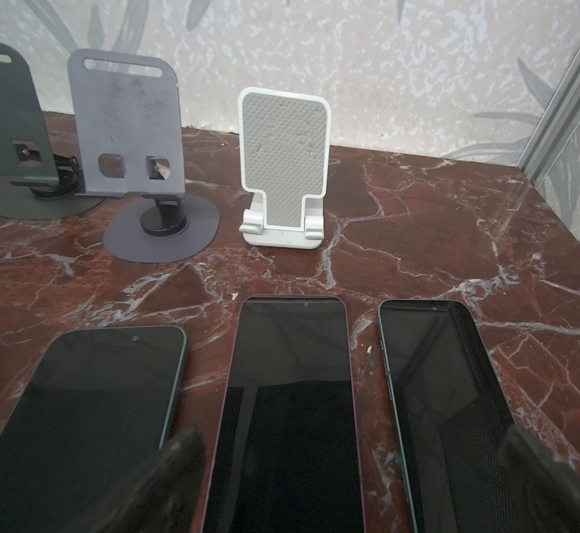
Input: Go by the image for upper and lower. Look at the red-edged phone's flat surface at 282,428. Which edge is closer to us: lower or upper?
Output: lower
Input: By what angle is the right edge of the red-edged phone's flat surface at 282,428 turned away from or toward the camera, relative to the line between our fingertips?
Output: away by 8°
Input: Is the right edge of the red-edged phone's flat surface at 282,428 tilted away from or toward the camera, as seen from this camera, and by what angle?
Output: toward by 2°
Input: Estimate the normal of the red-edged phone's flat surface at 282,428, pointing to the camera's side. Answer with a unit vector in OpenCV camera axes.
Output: (0.00, -0.68, -0.73)
